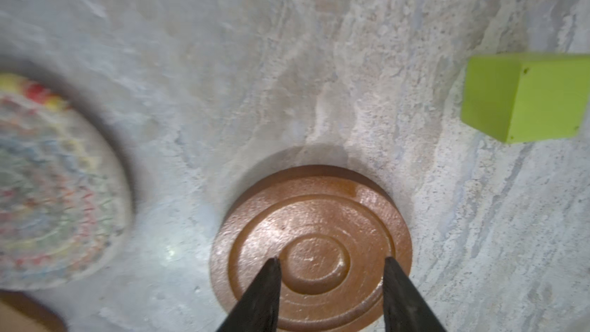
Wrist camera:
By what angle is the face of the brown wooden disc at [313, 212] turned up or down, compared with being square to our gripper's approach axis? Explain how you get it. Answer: Normal (right, down, forward): (-0.03, 0.44, -0.90)
Fingers: (0.13, -0.56, 0.82)
Result: 8° up
